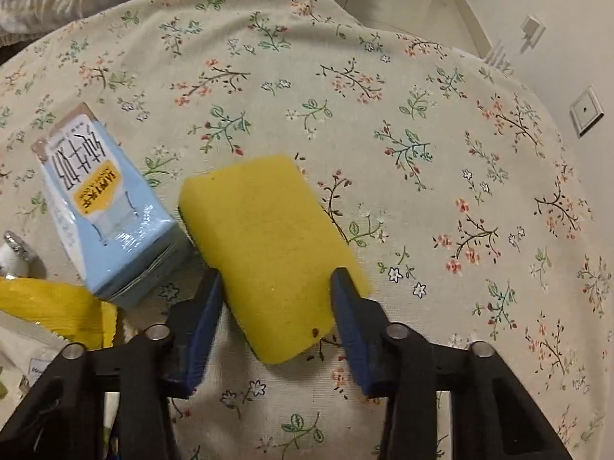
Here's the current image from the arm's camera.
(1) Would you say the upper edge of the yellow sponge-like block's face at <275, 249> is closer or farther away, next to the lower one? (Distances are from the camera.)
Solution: Farther away
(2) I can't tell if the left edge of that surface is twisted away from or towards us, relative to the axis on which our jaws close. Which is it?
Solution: Towards
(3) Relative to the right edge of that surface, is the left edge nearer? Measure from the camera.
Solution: Yes
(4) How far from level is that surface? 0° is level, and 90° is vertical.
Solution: 11°
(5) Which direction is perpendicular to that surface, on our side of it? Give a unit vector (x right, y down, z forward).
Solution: [0.33, -0.38, -0.87]
